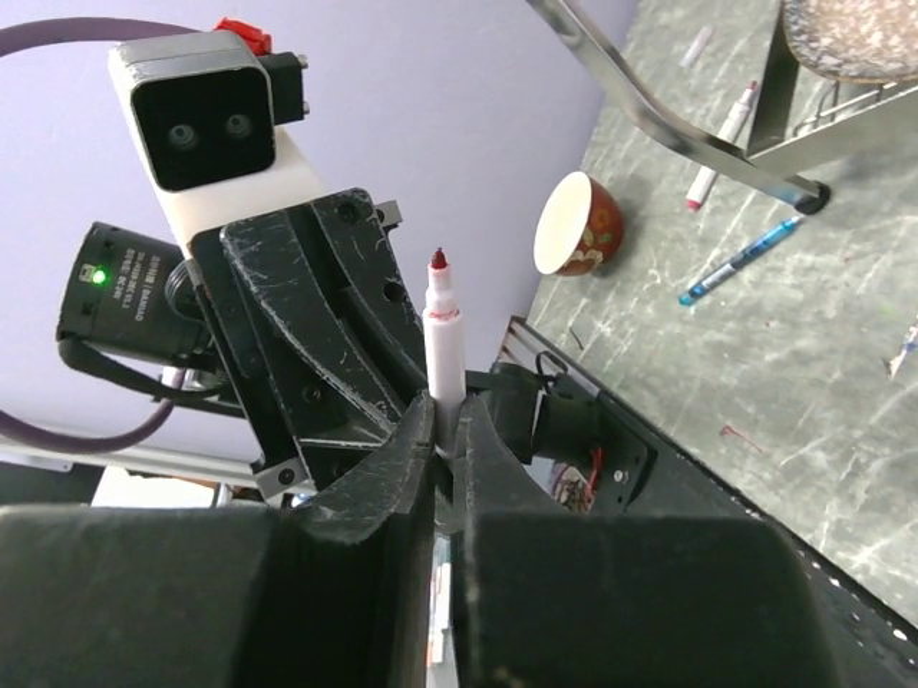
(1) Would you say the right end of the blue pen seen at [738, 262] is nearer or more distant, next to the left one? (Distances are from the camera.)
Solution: Nearer.
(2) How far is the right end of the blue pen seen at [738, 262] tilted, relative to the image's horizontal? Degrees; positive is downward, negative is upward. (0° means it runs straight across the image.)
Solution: -35
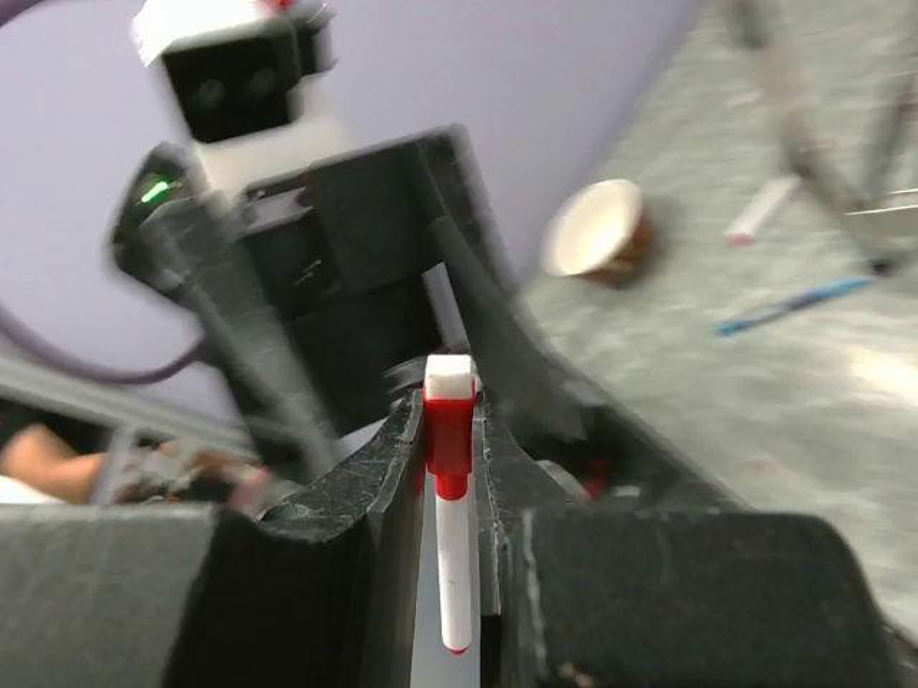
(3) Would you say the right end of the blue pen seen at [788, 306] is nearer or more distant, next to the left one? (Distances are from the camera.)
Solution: Nearer.
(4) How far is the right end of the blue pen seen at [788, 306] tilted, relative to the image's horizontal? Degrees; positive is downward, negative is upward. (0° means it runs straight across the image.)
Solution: -20
